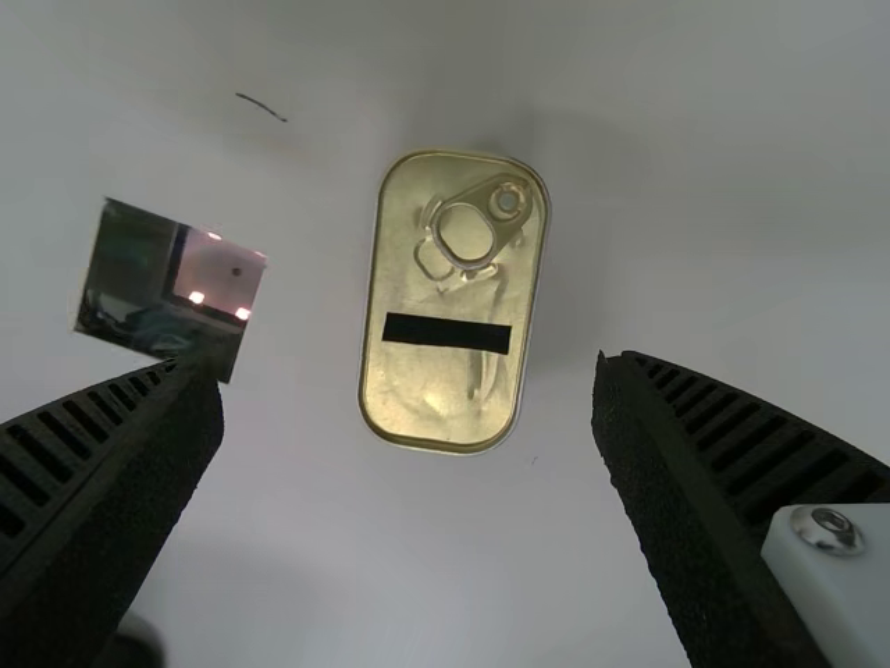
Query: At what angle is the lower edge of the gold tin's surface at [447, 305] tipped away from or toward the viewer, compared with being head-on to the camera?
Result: away by 6°
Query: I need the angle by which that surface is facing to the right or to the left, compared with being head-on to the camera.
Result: 0°
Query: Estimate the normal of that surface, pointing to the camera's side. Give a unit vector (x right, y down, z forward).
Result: [0.00, 0.16, -0.99]
